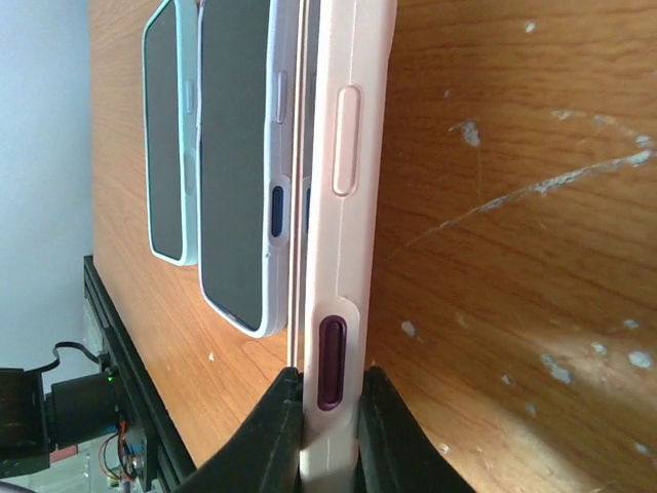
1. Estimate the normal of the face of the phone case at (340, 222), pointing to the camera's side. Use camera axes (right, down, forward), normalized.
x=0.07, y=0.15, z=-0.99
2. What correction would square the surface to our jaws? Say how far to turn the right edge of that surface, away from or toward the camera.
Turn it 5° toward the camera
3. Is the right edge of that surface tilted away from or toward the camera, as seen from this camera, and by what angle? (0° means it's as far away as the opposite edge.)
6° away
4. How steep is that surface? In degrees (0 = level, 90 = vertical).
55°
